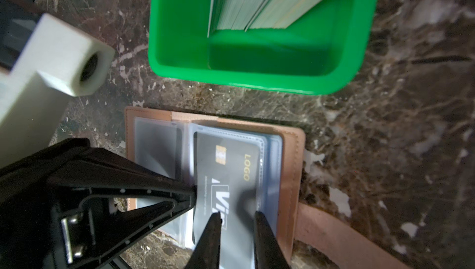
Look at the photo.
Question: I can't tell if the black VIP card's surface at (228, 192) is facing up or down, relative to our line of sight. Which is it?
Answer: Down

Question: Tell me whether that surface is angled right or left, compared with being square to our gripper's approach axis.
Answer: Left

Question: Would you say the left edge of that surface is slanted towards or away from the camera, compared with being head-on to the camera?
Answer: Away

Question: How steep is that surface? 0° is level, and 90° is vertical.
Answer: 1 degree

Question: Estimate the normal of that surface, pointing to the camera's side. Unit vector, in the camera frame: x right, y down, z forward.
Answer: [-0.47, 0.11, -0.88]

